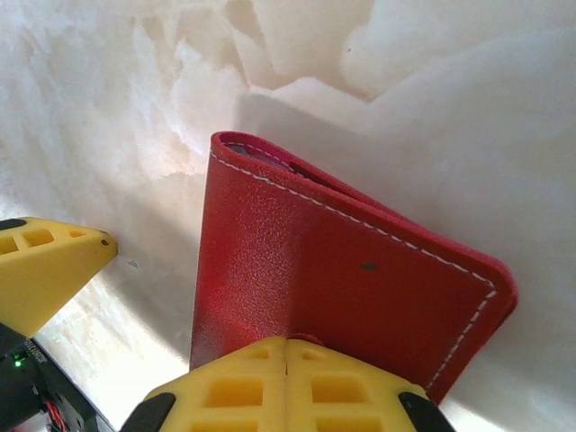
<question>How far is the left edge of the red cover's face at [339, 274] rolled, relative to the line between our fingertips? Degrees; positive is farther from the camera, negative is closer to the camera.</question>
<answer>30</answer>
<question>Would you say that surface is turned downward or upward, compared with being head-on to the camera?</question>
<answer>Down</answer>
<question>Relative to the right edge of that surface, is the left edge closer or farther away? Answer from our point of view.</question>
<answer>Farther away</answer>
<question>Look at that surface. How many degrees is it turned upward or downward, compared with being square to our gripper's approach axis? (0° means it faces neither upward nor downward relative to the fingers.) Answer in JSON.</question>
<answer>{"direction": "up", "degrees": 3}</answer>
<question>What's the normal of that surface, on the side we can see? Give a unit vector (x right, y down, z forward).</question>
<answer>[-0.50, 0.33, -0.80]</answer>
